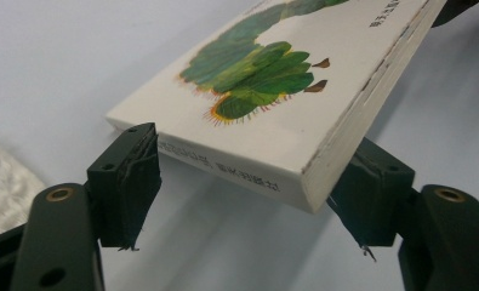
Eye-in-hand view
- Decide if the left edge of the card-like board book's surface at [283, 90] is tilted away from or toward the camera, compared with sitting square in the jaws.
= away
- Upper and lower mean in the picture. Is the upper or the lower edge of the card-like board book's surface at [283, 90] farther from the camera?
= upper
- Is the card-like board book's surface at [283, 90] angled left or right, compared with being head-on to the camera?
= left
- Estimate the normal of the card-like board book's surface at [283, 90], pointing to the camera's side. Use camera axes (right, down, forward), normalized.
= [-0.31, -0.69, -0.65]
